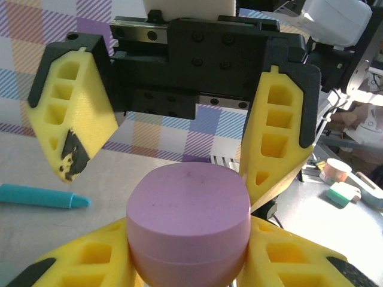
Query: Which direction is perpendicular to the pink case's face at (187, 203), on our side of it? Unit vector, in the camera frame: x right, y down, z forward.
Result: (0.00, -0.92, -0.39)
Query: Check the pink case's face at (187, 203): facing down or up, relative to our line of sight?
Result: up
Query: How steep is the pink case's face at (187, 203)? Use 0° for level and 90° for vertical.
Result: 13 degrees
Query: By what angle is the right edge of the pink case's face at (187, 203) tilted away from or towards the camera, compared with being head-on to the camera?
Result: 0 degrees
